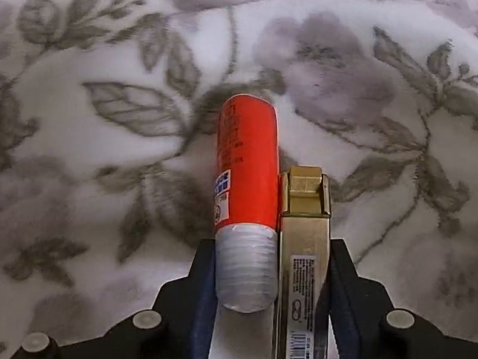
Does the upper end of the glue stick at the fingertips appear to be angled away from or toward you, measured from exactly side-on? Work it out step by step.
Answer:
Ends: upper (x=253, y=95); lower (x=242, y=312)
Axis, lower to upper (right, down, forward): x=0.06, y=-0.92, z=0.37
Result: Away
